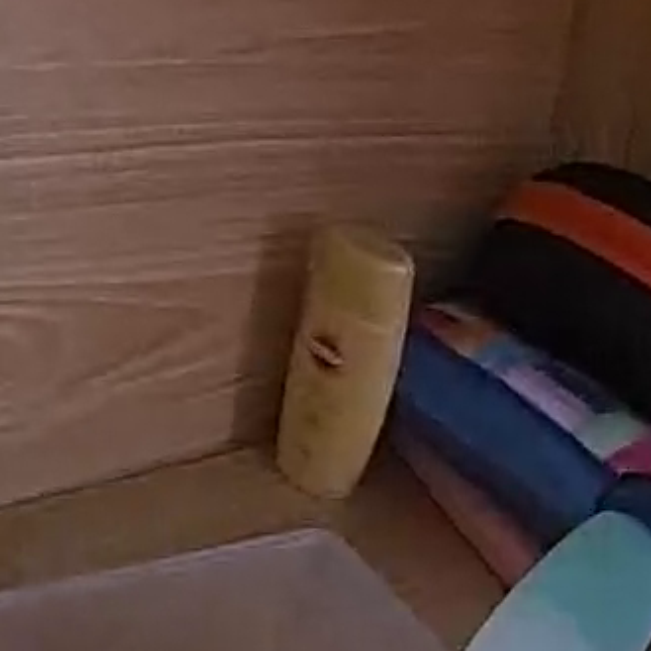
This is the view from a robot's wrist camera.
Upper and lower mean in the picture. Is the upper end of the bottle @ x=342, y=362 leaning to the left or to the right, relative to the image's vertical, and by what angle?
12 deg right
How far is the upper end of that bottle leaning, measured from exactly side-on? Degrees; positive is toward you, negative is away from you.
24
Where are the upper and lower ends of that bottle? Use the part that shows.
x=368, y=228 and x=313, y=496
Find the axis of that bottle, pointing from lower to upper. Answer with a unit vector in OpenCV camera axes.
x=0.18, y=-0.91, z=-0.38
